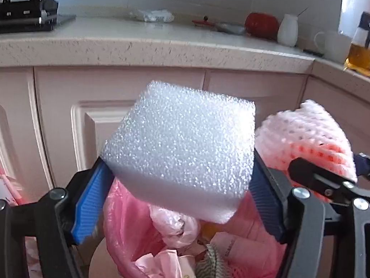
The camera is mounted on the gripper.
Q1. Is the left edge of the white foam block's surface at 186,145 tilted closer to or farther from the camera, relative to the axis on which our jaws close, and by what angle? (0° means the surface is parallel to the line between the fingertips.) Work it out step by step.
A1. Normal (right, down, forward): (0.08, -0.55, -0.83)
Line between the fingertips: (1.00, 0.00, 0.04)
Result: closer by 3 degrees

